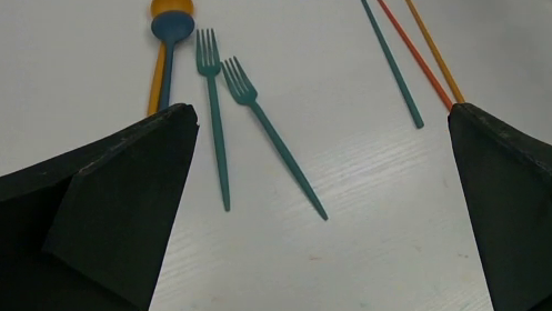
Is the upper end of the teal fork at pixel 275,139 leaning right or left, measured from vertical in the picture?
left
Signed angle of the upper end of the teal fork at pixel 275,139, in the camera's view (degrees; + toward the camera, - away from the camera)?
-14
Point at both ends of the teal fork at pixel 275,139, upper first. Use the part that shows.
225,61 and 327,219
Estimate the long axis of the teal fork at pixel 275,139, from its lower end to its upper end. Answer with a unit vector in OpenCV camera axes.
x=-0.53, y=-0.82, z=0.20
